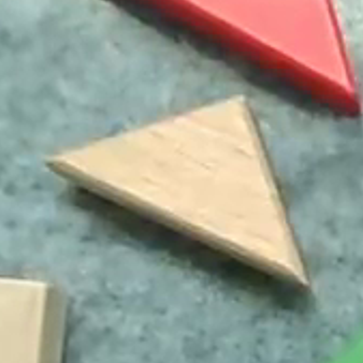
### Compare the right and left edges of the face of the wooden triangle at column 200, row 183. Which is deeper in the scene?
Left.

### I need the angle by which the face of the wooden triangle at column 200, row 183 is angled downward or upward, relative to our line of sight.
Up by 23°.

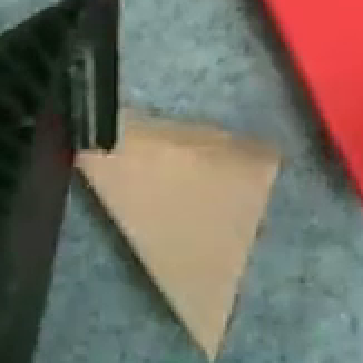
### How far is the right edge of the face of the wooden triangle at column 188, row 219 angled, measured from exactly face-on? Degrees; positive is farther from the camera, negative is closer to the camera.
8

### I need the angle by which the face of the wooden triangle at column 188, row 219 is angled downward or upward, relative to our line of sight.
Down by 33°.

